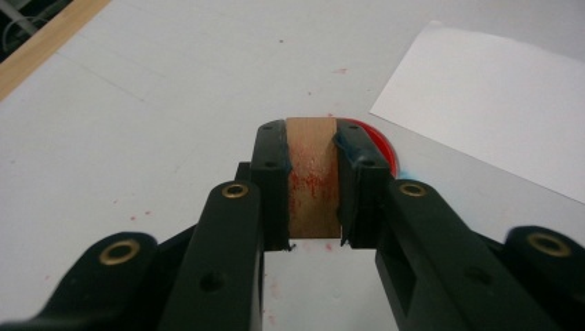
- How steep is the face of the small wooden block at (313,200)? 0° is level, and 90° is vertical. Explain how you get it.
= Normal (right, down, forward): (0.03, -0.03, -1.00)
Up: (-0.18, -0.42, -0.89)
Result: 26°
